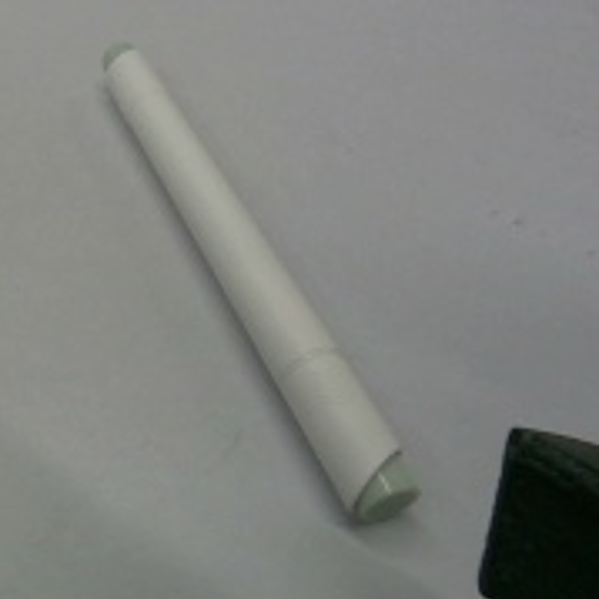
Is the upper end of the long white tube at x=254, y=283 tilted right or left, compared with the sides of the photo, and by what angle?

Left by 32°

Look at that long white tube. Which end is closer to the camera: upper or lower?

Lower

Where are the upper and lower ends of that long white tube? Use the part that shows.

x=112, y=54 and x=395, y=514

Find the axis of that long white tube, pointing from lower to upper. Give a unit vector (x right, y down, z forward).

x=-0.44, y=-0.68, z=0.58

